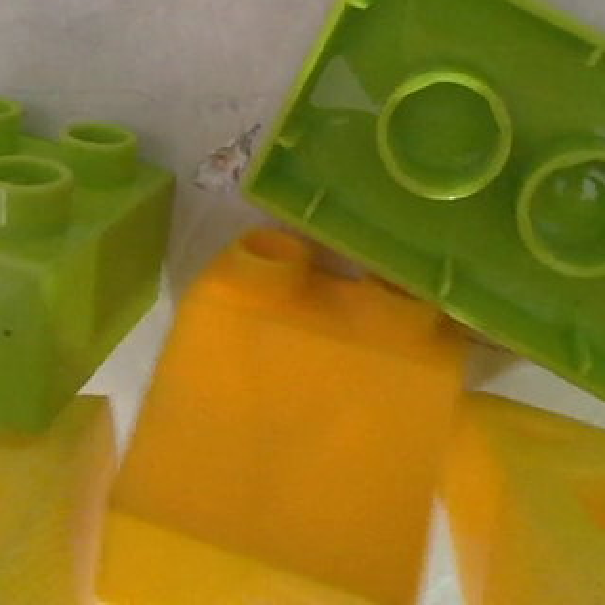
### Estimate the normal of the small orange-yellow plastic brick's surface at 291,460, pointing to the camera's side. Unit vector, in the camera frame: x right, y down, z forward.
x=-0.04, y=-0.26, z=-0.97

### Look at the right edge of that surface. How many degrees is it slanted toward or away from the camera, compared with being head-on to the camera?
3 degrees toward

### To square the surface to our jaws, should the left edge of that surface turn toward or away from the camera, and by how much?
Turn it 4 degrees toward the camera

